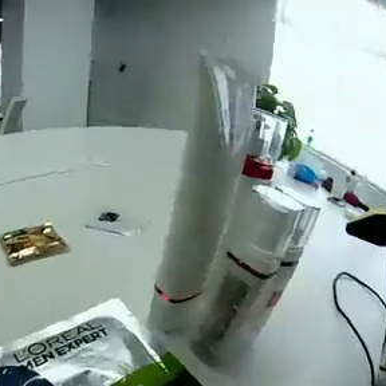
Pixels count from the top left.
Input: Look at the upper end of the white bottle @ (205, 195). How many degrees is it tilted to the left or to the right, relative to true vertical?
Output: 0°
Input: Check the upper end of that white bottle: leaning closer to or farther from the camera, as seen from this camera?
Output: closer
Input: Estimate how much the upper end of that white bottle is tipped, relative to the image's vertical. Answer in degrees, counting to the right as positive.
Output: 13
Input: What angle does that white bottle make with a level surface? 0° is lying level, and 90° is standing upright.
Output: 88°
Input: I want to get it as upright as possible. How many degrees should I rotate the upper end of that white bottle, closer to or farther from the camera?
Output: turn it farther from the camera by 2°
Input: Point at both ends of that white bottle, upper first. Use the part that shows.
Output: (229, 59) and (164, 332)
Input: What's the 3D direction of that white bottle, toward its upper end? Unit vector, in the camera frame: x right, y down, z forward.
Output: (0.23, -0.92, -0.33)
